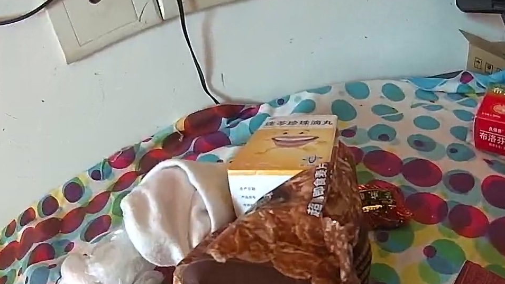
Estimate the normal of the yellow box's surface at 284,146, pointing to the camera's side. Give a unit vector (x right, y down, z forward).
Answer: (-0.16, -0.91, -0.37)
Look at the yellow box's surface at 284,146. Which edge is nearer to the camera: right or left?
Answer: The right edge.
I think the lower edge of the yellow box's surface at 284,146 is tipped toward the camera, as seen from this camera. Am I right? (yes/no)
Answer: Yes.
